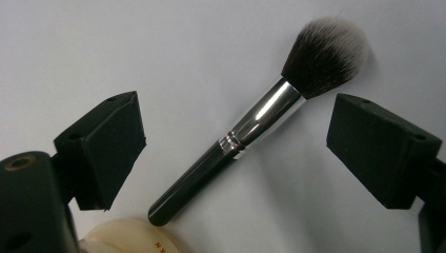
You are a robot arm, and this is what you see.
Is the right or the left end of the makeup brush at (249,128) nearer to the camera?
the right end
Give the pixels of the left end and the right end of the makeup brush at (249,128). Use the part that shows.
(150,221) and (357,27)
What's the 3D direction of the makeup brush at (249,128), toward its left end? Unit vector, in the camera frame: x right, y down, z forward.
(-0.66, 0.66, 0.36)
